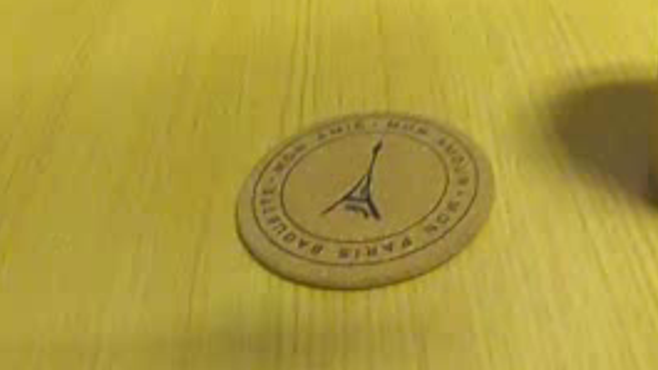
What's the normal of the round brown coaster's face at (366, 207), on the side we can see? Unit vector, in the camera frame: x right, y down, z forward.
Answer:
x=-0.19, y=-0.71, z=-0.68
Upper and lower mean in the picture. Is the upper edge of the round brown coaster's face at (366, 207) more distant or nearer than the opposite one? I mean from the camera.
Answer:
More distant
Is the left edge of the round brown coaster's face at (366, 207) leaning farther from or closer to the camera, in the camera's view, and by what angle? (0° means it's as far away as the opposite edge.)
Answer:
Farther by 12°
